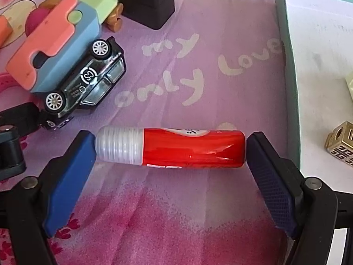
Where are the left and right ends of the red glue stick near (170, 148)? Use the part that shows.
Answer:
(94, 141) and (245, 150)
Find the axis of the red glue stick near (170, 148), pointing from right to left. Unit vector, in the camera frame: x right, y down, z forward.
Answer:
x=-0.99, y=-0.06, z=-0.10
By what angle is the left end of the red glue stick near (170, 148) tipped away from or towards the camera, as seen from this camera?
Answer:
5 deg towards
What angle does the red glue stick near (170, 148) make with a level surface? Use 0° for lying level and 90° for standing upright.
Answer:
8 deg
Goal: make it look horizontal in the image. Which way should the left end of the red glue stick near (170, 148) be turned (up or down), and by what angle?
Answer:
turn it 3 deg down
